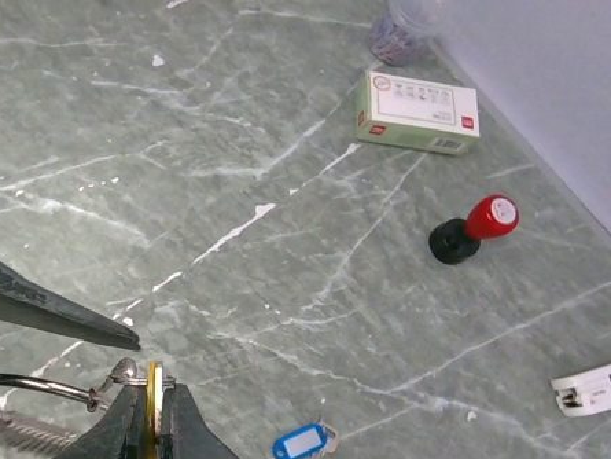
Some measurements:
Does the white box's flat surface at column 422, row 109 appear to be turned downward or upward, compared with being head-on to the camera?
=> up
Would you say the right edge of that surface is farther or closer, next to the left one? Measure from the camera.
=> farther
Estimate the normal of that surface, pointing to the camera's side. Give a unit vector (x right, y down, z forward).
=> x=0.33, y=-0.39, z=-0.86
